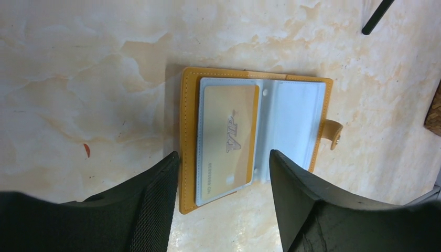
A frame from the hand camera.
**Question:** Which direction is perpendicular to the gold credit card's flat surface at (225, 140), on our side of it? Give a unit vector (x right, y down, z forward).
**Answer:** [0.59, 0.21, -0.78]

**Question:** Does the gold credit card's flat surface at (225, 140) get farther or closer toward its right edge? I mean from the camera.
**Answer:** Farther.

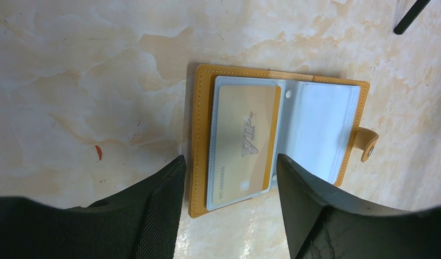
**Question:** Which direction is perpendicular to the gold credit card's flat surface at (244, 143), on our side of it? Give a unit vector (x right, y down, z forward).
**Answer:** [0.48, 0.26, -0.84]

